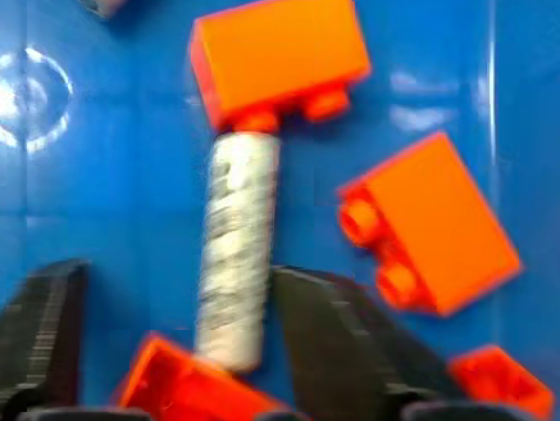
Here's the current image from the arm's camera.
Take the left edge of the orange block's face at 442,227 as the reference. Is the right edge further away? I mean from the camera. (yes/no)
yes

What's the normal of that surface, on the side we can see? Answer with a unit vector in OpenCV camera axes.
(0.30, -0.17, -0.94)

